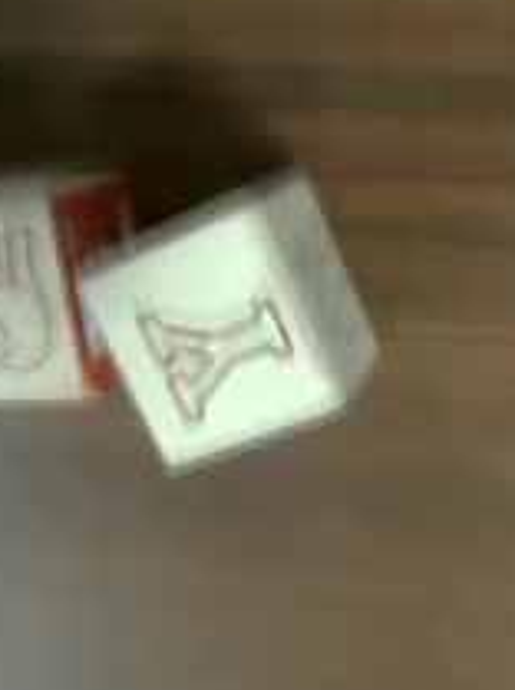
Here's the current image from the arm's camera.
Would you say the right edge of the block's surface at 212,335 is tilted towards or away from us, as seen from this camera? Towards us.
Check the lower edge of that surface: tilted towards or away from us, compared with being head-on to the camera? Away from us.
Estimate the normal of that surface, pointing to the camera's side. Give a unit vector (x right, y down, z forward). x=-0.21, y=0.31, z=-0.93
